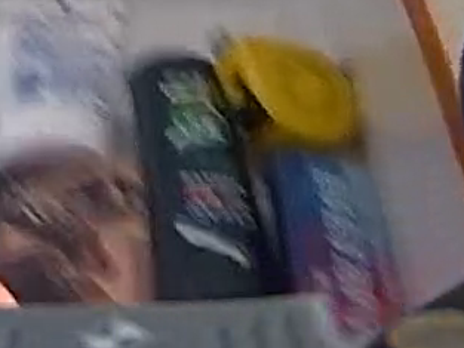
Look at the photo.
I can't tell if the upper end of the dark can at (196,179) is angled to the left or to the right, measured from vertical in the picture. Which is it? Left.
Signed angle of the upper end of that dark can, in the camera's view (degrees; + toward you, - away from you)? -43
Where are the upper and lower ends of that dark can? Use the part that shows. (173,52) and (219,305)
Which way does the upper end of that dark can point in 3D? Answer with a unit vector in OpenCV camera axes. x=-0.16, y=-0.72, z=0.67
